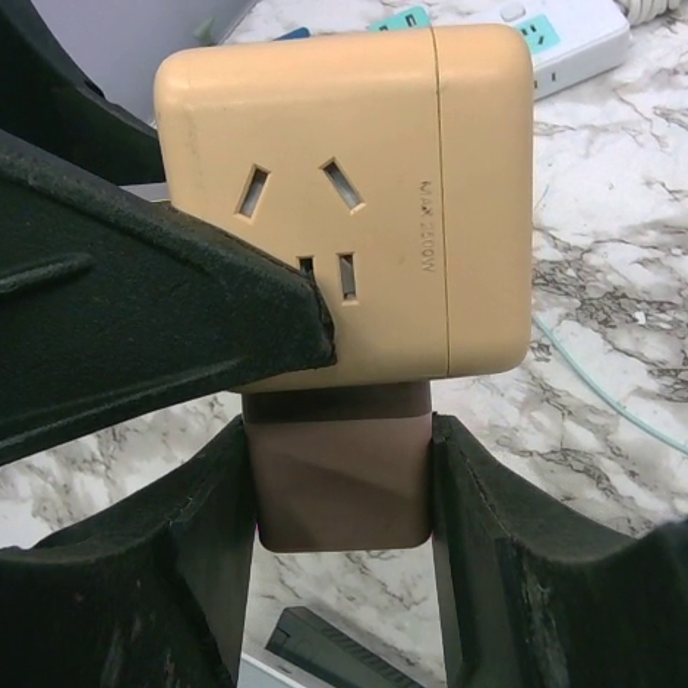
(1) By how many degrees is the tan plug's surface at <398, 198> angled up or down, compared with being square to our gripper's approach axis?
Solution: 33° up.
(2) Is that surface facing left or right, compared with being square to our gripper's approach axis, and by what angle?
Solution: 0°.
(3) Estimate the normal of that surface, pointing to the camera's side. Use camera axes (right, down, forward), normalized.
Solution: [-0.06, 0.27, -0.96]
